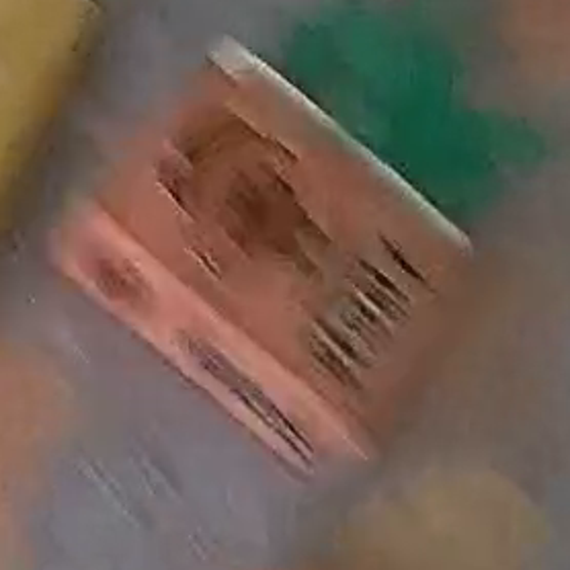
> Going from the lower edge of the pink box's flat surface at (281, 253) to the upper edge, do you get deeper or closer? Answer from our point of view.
Deeper
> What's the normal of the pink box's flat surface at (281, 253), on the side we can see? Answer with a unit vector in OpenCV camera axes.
[0.44, -0.41, -0.80]
